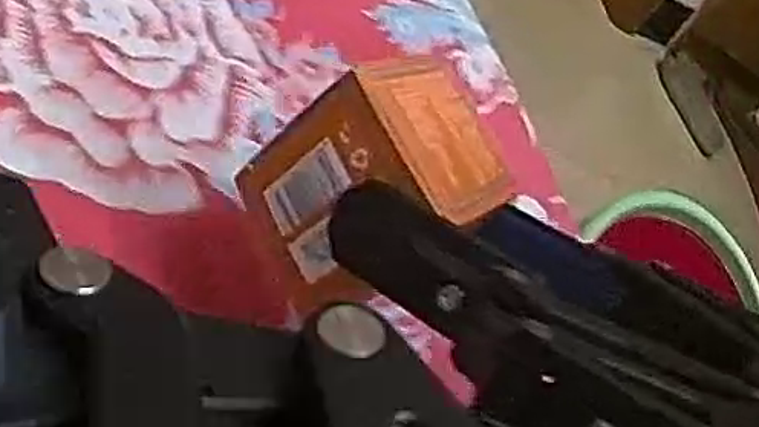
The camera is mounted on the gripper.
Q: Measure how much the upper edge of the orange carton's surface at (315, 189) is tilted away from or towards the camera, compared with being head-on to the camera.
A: 9 deg towards
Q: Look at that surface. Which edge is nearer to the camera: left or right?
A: right
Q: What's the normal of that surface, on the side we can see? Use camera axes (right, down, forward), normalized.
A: (-0.53, 0.15, -0.83)
